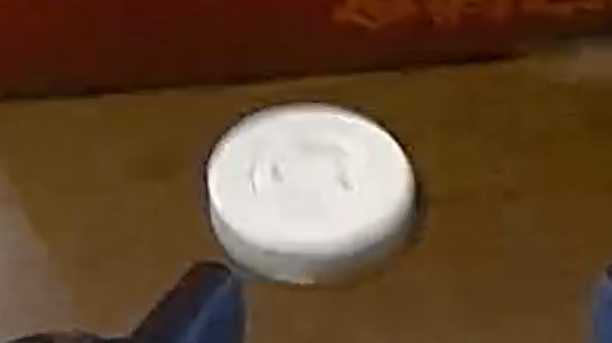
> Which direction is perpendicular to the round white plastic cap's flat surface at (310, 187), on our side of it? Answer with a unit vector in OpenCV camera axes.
x=-0.02, y=-0.70, z=-0.71
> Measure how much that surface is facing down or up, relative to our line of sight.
Up by 44°
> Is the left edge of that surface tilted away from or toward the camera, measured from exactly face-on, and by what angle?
Away by 2°
